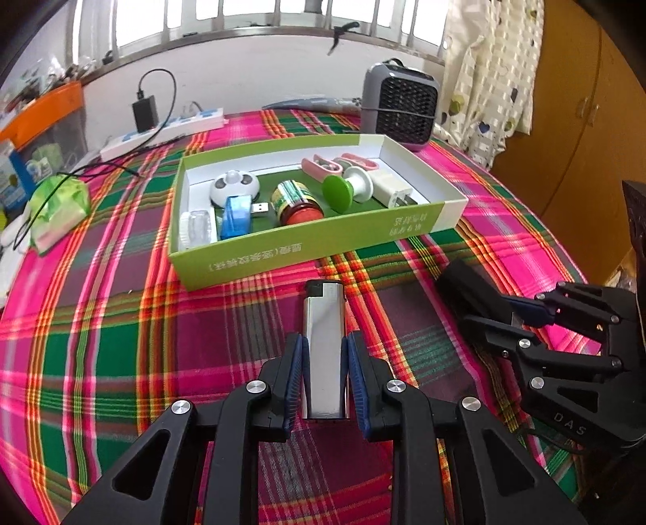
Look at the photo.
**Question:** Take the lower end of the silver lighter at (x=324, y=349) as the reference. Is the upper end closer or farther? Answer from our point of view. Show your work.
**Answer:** Ends: upper (x=324, y=279); lower (x=324, y=419)
Axis, lower to upper (right, down, forward): [0.00, -0.81, 0.58]
Result: farther

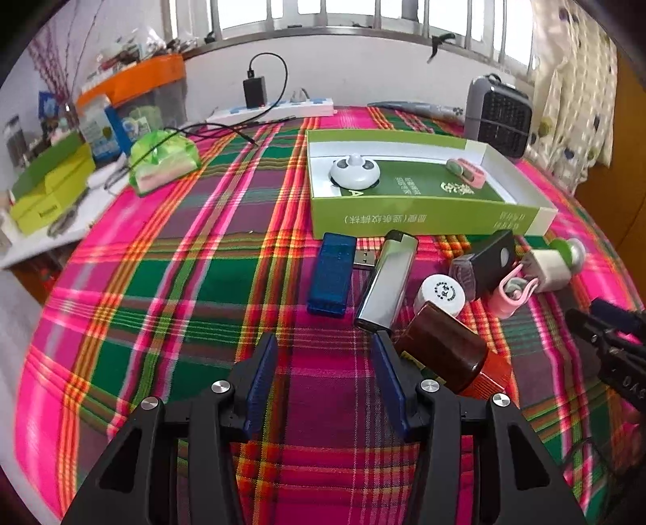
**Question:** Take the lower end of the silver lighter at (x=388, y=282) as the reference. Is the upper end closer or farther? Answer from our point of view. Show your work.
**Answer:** Ends: upper (x=403, y=232); lower (x=371, y=332)
Axis, lower to upper (right, down, forward): [0.39, -0.70, 0.59]
Result: farther

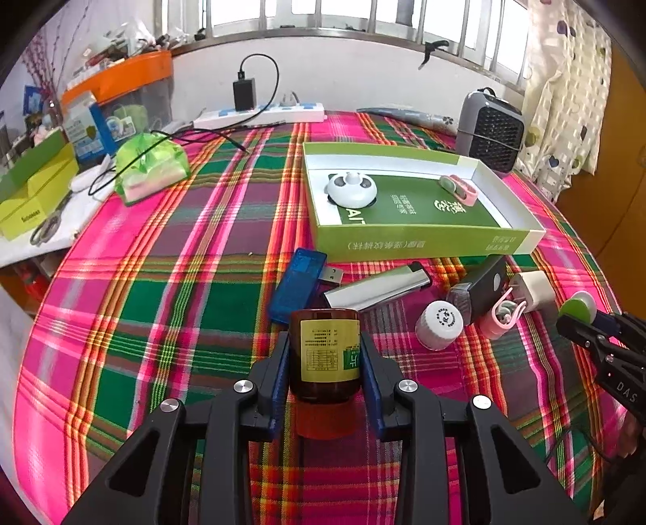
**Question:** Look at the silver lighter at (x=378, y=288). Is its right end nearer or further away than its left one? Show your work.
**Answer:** Ends: right (x=429, y=271); left (x=326, y=304)
Axis, left to right (right, down, forward): [0.94, -0.24, 0.26]
Result: further away

